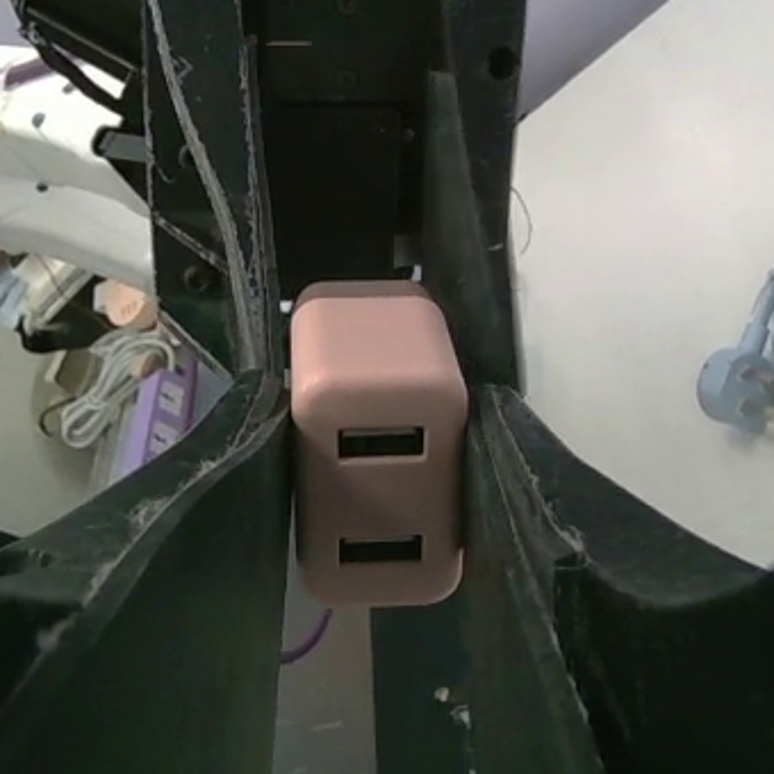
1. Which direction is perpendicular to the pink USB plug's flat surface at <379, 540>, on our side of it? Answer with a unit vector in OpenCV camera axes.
(0.08, 0.41, -0.91)
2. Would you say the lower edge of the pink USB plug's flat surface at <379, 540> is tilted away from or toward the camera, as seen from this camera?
away from the camera
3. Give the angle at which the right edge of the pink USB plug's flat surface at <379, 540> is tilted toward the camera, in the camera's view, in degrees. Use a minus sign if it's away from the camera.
-5
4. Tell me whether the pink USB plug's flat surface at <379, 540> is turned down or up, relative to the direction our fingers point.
up
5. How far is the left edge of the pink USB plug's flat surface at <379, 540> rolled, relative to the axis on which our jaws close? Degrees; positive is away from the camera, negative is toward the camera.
-5
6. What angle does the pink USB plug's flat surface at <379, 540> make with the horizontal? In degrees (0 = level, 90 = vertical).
75°
